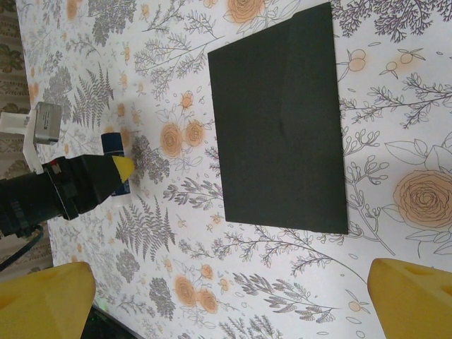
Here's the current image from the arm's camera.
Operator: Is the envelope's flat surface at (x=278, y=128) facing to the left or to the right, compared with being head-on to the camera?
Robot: Left.
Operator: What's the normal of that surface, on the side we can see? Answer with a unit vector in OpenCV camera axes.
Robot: x=-0.64, y=0.12, z=-0.76
